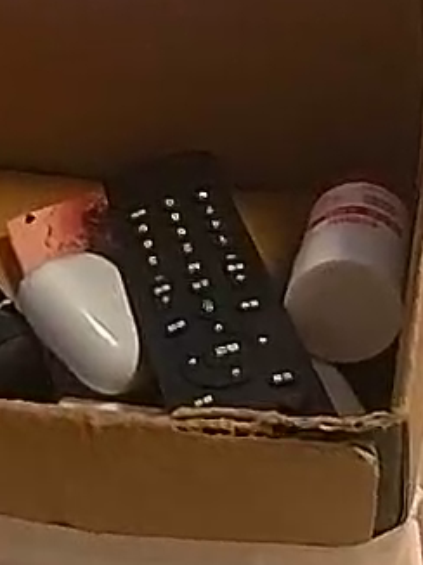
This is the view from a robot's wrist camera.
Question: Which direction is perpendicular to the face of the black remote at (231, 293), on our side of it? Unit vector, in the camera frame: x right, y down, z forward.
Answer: (-0.18, -0.75, -0.63)

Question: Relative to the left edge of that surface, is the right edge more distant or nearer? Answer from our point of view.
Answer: nearer

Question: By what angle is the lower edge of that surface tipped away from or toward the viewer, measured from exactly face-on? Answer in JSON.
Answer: {"direction": "toward", "degrees": 49}

